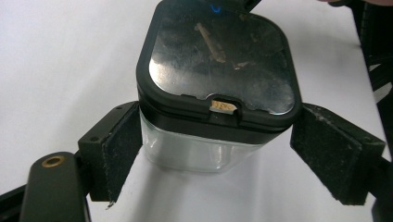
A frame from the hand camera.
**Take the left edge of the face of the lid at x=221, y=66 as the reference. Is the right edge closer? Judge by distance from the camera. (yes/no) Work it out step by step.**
Normal (right, down, forward): (0.17, -0.46, -0.87)
Result: no

